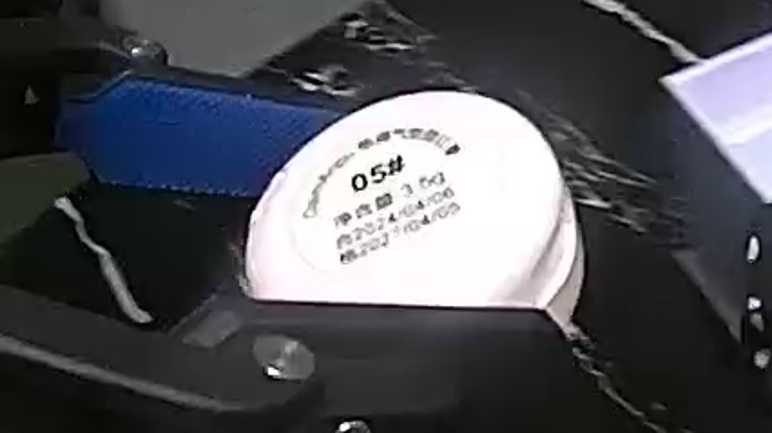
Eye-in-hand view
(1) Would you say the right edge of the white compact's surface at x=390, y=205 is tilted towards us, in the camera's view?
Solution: yes
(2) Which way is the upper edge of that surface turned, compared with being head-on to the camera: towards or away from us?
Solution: away from us
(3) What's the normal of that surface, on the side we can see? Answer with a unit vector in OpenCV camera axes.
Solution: x=-0.33, y=-0.64, z=-0.69
